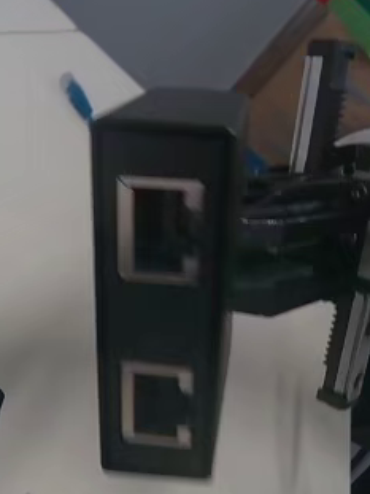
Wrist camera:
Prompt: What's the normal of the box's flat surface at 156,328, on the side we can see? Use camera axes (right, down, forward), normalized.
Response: x=-0.05, y=0.25, z=-0.97

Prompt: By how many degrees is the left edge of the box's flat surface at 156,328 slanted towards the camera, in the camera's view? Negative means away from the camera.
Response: -6

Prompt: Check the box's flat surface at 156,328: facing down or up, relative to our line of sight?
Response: down

